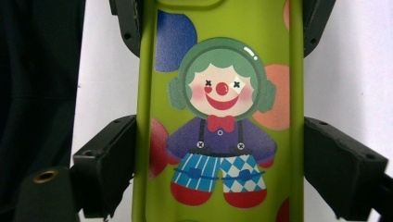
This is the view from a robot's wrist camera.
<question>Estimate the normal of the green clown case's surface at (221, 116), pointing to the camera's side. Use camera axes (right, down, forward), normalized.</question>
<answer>x=-0.01, y=-0.09, z=-1.00</answer>
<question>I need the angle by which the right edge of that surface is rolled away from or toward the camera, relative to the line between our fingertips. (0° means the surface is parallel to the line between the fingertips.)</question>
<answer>toward the camera by 1 degree</answer>
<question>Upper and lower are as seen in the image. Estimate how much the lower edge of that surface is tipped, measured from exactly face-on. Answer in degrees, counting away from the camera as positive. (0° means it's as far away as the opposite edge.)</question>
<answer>-4</answer>
